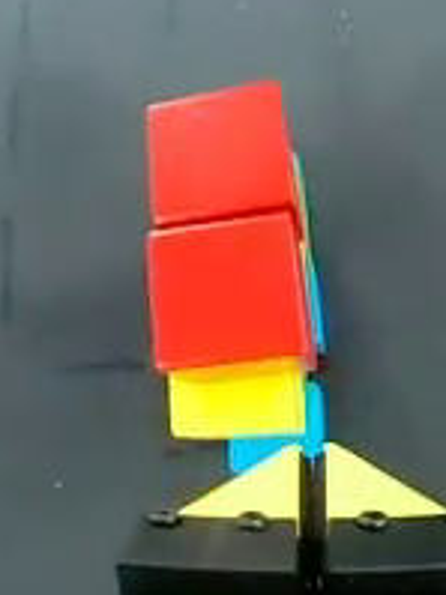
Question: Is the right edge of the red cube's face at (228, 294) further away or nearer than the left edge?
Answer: nearer

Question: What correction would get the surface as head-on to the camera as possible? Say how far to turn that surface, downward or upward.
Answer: turn it 12° down

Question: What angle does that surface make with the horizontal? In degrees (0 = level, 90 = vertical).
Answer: 3°

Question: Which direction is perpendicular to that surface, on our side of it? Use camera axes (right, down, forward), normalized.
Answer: [-0.17, -0.20, -0.96]

